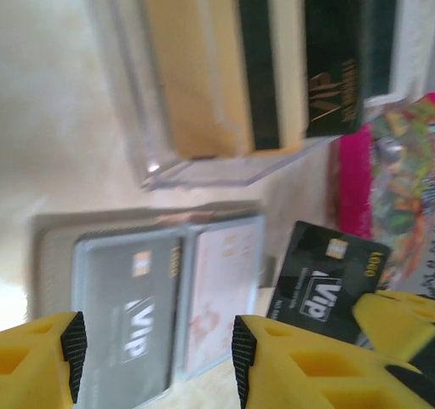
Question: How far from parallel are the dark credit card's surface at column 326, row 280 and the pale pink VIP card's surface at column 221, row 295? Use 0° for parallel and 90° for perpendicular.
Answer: 74 degrees

